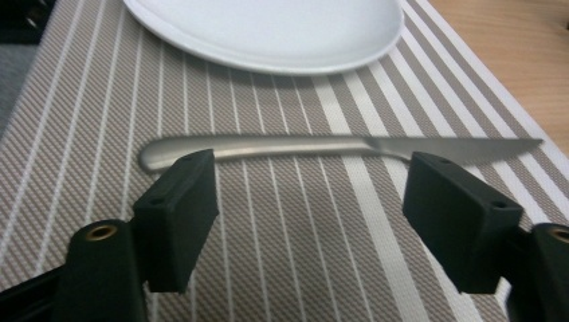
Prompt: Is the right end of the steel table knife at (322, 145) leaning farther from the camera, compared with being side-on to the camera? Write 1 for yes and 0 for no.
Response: 1

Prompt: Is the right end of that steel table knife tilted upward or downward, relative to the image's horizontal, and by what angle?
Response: 1° downward

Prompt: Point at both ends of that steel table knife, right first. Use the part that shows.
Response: (541, 149) and (138, 143)

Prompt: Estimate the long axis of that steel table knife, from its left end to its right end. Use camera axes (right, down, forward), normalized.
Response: x=0.98, y=0.00, z=0.20

